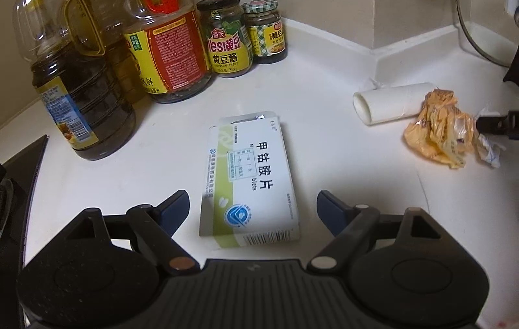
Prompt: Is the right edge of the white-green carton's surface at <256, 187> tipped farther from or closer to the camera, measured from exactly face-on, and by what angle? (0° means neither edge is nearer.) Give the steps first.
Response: Normal (right, down, forward): [-0.09, -0.67, -0.73]
Result: 7 degrees closer.

